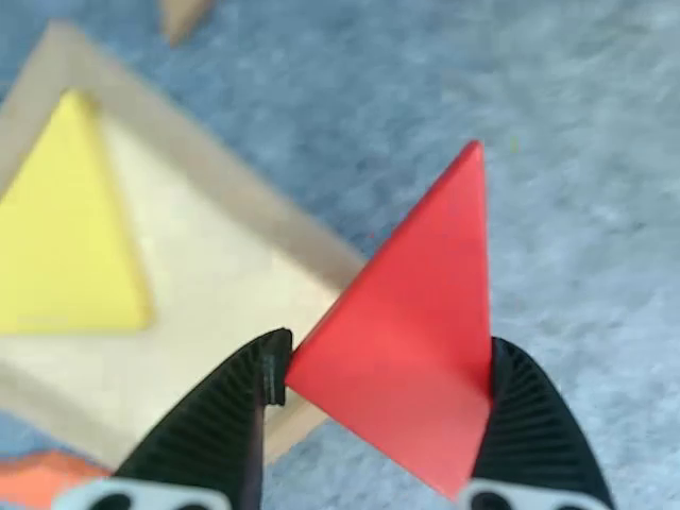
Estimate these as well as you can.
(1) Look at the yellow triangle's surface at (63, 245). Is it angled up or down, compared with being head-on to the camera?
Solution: down
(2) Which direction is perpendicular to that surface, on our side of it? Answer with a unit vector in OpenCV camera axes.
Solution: [-0.05, 0.46, -0.89]
